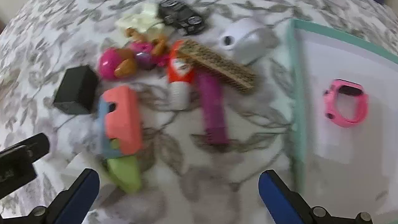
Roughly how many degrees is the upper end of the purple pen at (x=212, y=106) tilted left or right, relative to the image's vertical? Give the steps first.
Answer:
Ends: upper (x=206, y=66); lower (x=217, y=145)
Result: left by 8°
